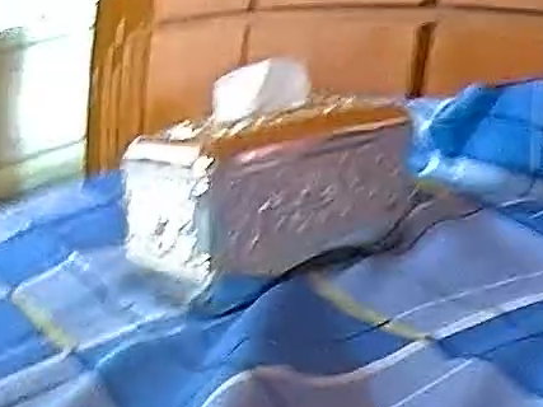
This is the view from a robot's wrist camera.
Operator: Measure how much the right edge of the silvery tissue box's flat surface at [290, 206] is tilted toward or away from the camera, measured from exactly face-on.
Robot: away by 37°
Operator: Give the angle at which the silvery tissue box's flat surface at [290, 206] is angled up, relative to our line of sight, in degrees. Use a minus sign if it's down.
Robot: -11
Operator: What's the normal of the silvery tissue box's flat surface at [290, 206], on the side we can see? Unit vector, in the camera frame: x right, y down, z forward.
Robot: x=0.58, y=0.15, z=-0.80
